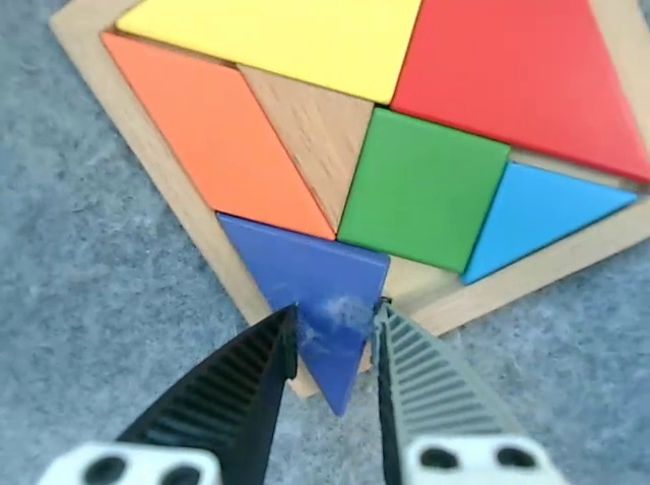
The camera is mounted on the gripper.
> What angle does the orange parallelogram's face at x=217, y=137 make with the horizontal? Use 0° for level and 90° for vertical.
1°
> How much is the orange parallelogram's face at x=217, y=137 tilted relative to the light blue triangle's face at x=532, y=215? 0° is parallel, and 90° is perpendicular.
0°
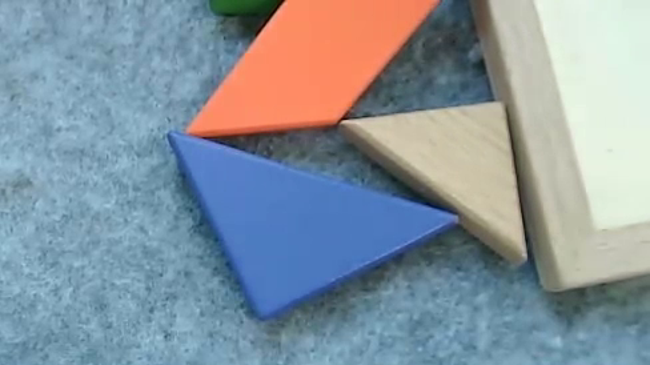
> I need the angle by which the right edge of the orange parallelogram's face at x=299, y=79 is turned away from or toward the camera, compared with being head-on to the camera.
1° away from the camera
